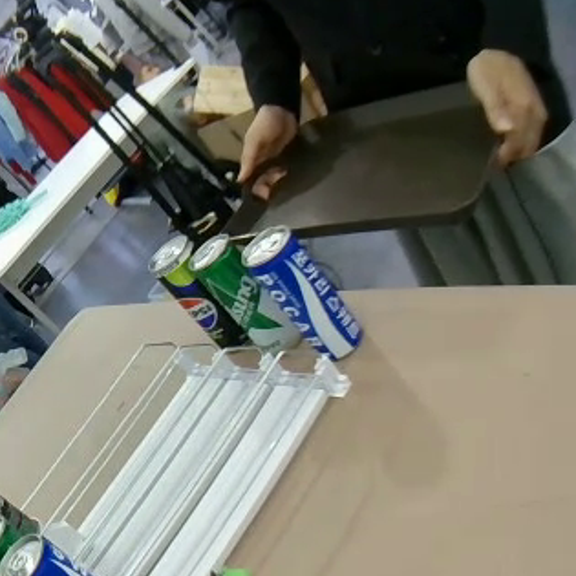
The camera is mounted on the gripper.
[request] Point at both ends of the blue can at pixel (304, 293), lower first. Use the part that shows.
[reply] (350, 352) and (256, 236)
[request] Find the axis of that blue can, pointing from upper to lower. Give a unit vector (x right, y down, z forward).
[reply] [0.57, 0.68, 0.46]
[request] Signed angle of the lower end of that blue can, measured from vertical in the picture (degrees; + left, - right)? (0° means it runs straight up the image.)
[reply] -39
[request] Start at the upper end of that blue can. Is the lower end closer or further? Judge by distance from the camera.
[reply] further
